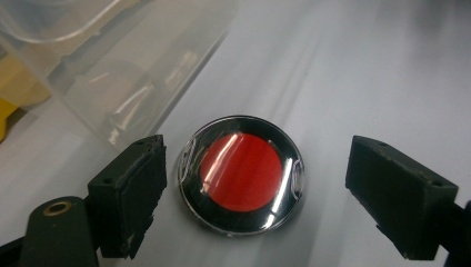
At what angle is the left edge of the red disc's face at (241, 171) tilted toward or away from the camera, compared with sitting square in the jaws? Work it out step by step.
Normal (right, down, forward): x=0.04, y=-0.48, z=-0.88
Line between the fingertips: x=1.00, y=0.01, z=0.00
Result: toward by 2 deg
